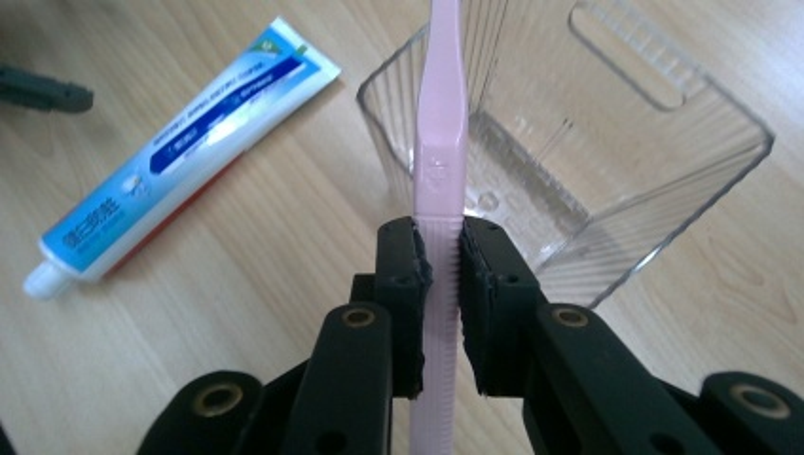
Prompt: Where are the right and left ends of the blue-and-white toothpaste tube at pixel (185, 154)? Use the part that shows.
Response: (315, 39) and (28, 293)

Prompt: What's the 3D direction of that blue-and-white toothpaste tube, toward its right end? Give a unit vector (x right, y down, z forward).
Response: [0.65, -0.72, 0.24]

